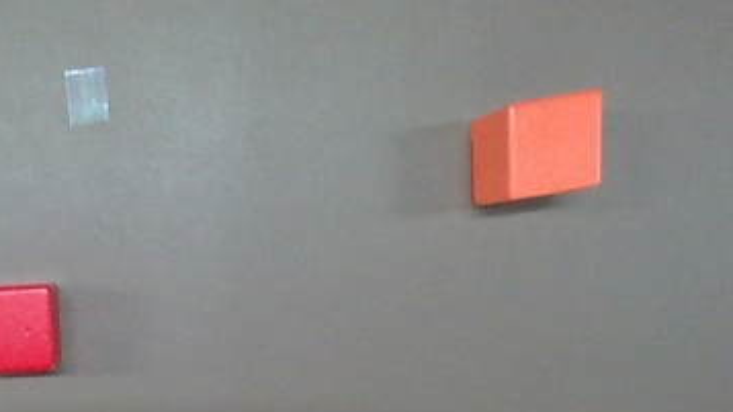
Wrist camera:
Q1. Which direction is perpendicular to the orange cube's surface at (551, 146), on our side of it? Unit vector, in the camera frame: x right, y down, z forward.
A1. x=0.25, y=-0.07, z=-0.97

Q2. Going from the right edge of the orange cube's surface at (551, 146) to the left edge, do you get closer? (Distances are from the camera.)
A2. Yes

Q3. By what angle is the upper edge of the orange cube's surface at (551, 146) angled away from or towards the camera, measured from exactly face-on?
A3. 7° away

